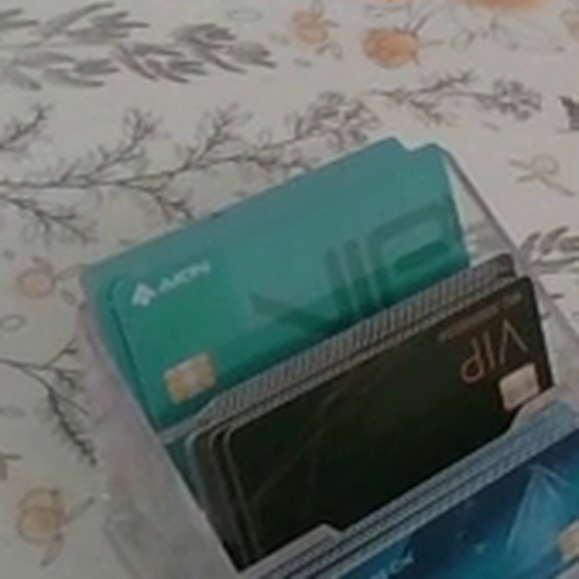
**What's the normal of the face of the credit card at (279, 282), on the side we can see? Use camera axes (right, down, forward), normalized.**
(0.49, 0.10, -0.87)

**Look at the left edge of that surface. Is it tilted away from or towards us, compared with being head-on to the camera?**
towards

